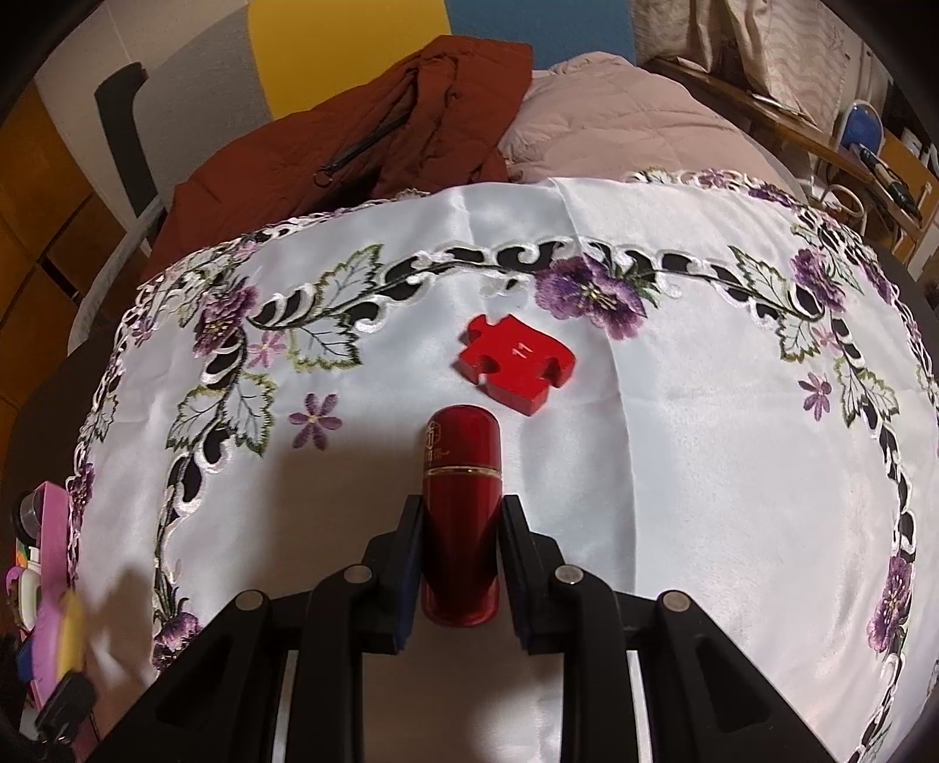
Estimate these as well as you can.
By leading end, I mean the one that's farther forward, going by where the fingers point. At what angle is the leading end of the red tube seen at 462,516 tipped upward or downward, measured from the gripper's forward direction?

56 degrees up

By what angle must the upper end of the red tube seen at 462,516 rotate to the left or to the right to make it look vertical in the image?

Turn it 3 degrees left

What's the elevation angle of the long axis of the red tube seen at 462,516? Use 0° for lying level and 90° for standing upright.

6 degrees

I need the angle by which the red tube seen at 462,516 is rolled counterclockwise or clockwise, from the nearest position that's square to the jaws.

4 degrees CW

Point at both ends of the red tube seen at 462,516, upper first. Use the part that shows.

468,405 and 455,627

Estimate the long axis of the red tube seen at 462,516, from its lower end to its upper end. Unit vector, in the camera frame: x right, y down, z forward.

(0.05, -0.91, 0.41)

